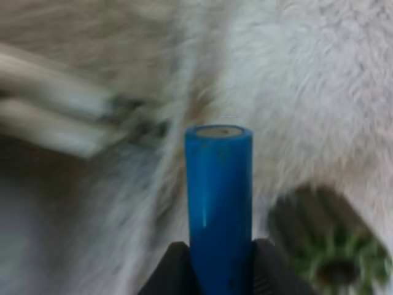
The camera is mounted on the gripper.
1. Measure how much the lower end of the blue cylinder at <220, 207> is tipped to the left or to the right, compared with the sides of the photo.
to the right by 1°
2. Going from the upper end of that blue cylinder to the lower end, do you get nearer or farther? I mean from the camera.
farther
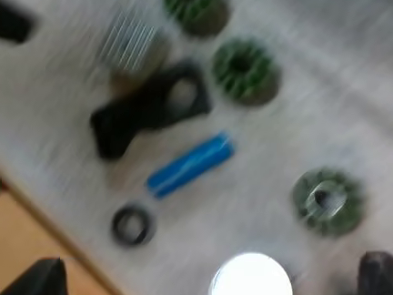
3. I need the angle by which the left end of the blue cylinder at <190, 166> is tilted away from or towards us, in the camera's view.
away from us by 9°
